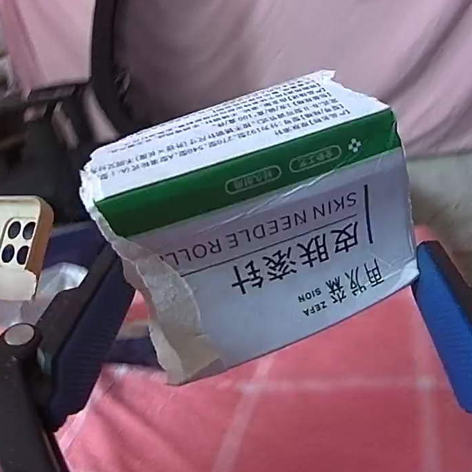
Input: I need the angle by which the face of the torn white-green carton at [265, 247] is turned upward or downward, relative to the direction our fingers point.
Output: 8° up.
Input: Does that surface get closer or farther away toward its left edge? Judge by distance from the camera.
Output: Closer.
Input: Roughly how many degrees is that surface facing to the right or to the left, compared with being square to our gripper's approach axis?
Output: 14° right.
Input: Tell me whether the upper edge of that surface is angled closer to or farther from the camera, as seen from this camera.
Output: Closer.
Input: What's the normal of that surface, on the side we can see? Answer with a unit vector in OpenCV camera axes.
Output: (0.17, 0.34, -0.93)
